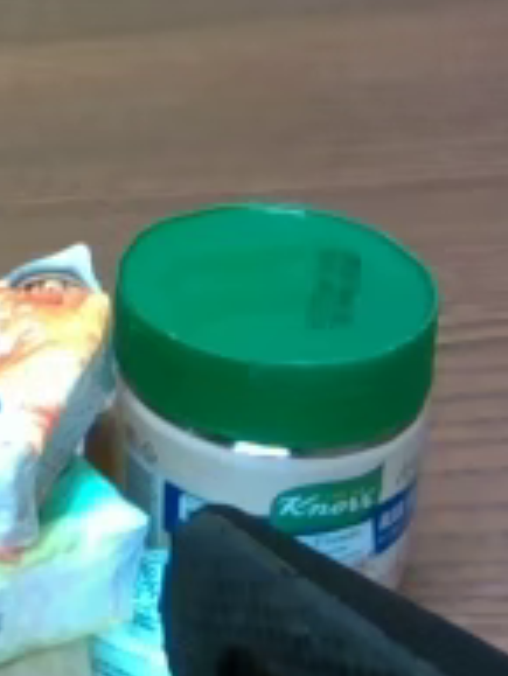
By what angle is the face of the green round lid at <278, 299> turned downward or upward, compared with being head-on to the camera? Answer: up by 54°
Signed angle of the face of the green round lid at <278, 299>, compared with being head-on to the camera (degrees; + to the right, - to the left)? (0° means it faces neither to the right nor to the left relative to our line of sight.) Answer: 5
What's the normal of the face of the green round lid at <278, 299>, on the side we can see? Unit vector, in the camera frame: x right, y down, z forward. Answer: x=0.05, y=-0.79, z=-0.61
